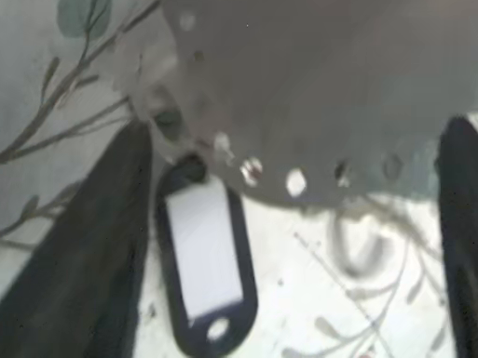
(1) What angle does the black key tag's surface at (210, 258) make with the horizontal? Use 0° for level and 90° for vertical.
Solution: 5°
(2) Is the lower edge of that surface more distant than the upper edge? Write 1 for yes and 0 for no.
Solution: 1
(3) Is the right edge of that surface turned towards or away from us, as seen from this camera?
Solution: away from us
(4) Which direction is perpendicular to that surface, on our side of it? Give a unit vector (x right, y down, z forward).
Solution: (0.19, 0.32, -0.93)
